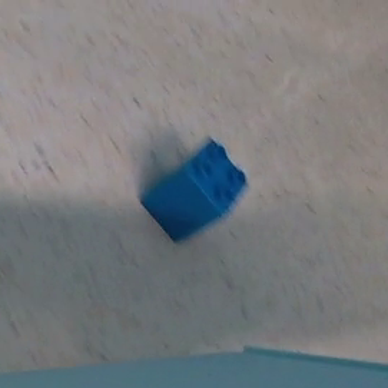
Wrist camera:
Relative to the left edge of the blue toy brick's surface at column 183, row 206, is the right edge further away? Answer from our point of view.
no
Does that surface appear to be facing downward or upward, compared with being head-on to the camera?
down
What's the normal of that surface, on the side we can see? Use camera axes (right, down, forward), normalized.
(-0.43, 0.53, -0.74)
